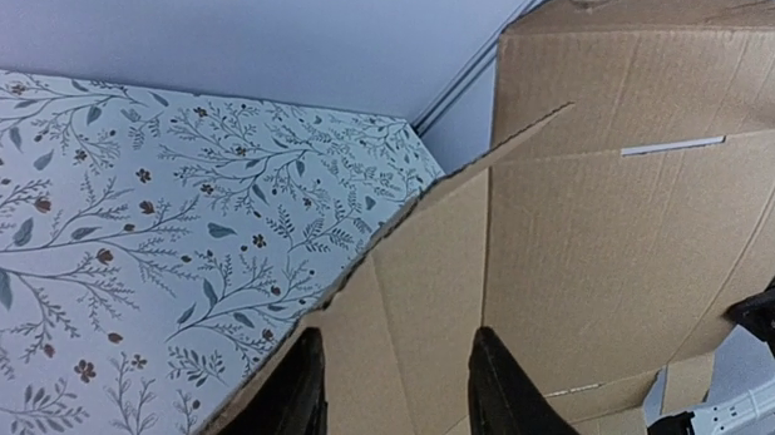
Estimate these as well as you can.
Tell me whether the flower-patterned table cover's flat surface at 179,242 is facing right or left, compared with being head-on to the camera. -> right
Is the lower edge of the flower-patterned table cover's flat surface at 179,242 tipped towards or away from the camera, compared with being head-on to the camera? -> towards
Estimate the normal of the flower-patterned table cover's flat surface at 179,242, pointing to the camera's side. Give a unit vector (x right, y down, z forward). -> (0.61, -0.58, -0.55)
